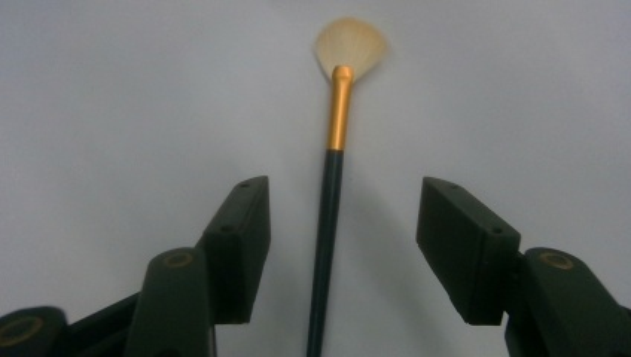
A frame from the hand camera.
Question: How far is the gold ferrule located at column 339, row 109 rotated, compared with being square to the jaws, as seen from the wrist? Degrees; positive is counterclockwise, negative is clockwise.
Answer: -6

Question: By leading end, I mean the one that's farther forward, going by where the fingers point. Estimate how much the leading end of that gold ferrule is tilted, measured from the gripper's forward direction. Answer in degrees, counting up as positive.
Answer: 69

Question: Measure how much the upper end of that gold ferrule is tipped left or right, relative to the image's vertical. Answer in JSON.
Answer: {"direction": "right", "degrees": 5}

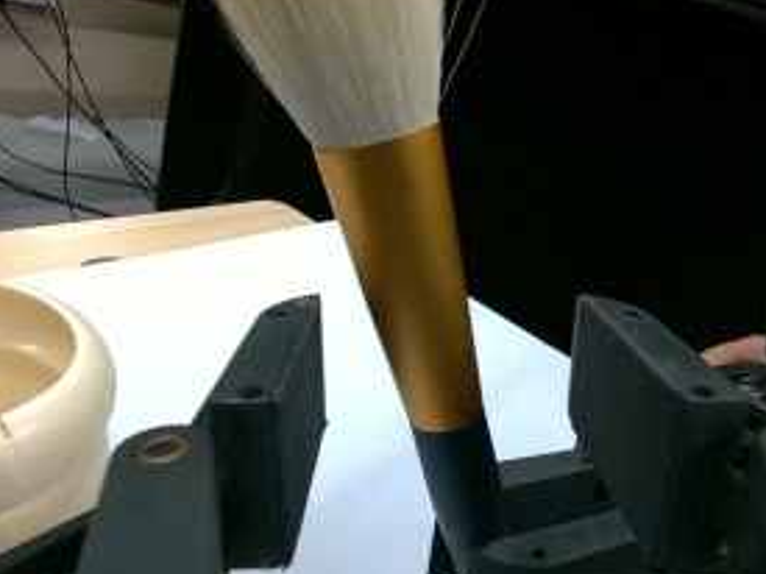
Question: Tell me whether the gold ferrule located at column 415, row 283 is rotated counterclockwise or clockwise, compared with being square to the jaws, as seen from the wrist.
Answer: Counterclockwise.

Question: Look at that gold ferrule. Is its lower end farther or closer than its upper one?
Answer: Farther.

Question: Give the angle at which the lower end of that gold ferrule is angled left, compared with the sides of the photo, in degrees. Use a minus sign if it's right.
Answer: -13

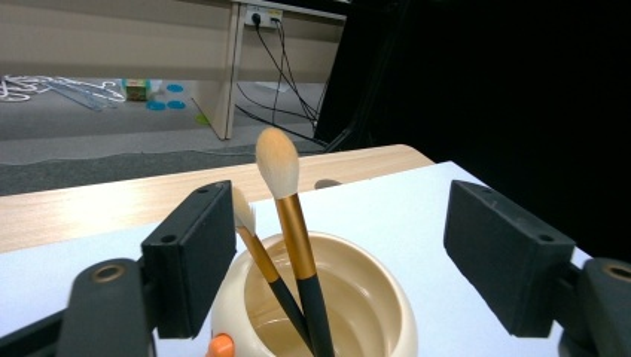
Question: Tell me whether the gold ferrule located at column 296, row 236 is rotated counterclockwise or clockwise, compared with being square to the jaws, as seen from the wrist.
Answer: Counterclockwise.

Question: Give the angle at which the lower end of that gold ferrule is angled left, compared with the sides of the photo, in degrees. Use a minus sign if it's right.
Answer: -14

